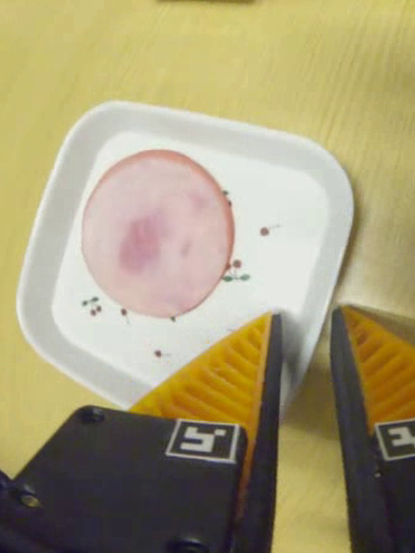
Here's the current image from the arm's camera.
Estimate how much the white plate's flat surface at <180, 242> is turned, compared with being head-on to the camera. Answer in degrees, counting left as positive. 27
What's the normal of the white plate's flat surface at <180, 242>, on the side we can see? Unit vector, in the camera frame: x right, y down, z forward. x=-0.39, y=0.04, z=-0.92
